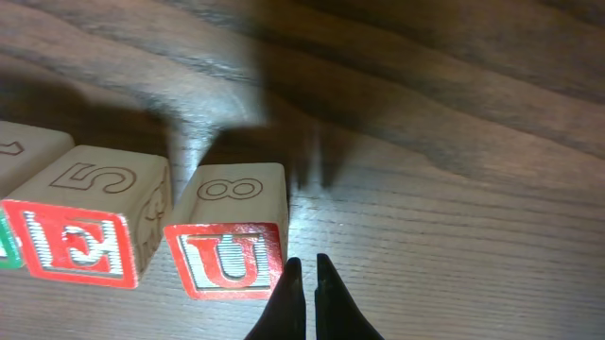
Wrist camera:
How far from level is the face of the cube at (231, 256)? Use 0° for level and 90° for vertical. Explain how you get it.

Normal (right, down, forward): [0.02, 0.45, -0.89]
Up: [0.01, 0.51, -0.86]
Result: 4°.

